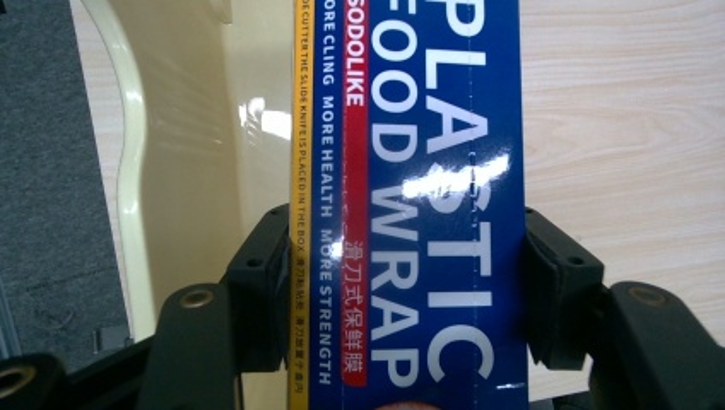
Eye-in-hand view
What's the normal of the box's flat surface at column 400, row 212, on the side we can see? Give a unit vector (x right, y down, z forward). (0.06, -0.10, -0.99)
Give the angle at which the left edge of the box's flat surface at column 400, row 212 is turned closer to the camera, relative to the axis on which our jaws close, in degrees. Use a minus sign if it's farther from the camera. 4
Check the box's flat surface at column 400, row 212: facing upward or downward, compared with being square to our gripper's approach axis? Upward
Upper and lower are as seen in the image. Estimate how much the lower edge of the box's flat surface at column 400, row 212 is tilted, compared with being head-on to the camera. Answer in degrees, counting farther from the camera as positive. -5
